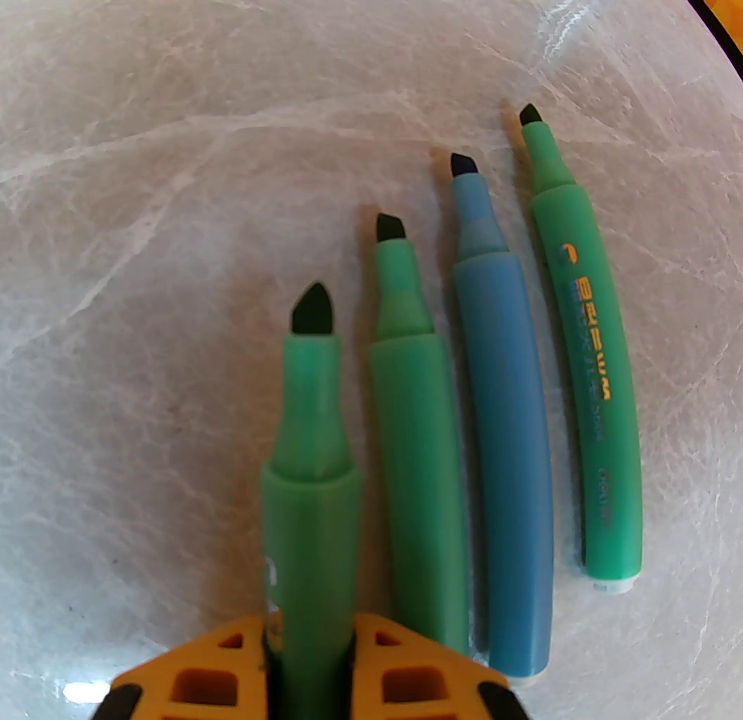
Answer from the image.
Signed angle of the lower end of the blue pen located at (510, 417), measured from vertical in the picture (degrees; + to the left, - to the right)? -6
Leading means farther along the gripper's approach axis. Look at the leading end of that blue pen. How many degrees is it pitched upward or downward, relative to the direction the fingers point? Up by 59°.
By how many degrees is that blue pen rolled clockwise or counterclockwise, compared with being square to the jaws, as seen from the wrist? CCW by 7°.
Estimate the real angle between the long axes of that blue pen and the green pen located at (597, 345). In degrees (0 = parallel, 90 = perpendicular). 3°.
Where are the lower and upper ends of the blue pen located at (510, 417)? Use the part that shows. (511, 682) and (458, 153)
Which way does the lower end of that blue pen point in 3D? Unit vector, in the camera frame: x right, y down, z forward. (0.13, 0.99, -0.10)
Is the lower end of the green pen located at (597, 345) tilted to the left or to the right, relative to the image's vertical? Right.
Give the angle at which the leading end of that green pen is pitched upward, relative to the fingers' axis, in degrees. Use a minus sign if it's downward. 61
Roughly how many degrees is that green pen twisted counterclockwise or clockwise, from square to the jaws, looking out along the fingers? CCW by 10°.
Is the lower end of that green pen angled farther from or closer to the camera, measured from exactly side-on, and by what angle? Closer by 1°.
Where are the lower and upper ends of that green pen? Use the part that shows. (611, 594) and (522, 106)
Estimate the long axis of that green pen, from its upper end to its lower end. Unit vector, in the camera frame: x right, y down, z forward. (0.18, 0.98, -0.07)
